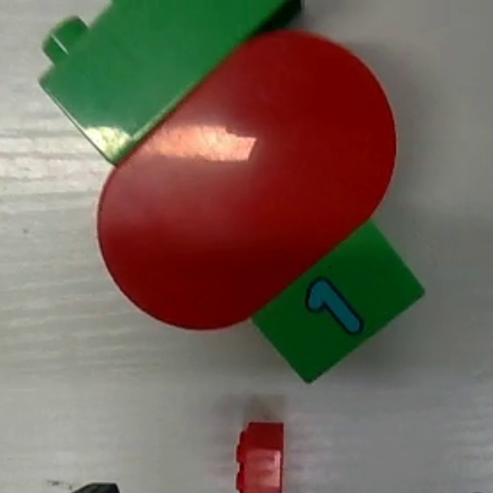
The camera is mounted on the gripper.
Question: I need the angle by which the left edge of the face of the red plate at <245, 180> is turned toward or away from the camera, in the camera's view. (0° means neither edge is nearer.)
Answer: away by 6°

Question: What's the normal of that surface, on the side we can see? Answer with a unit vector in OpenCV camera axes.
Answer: (-0.10, 0.16, -0.98)

